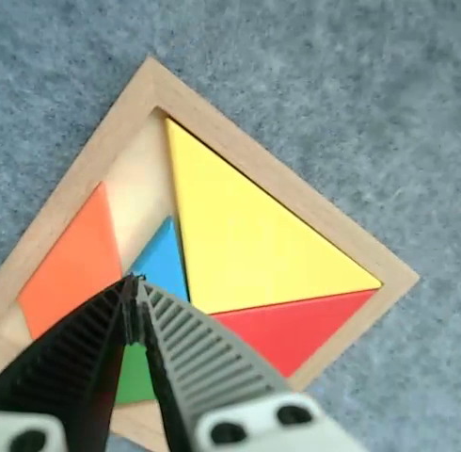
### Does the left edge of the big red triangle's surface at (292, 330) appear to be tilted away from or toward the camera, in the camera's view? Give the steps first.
Normal (right, down, forward): (0.24, 0.37, -0.90)
Result: toward

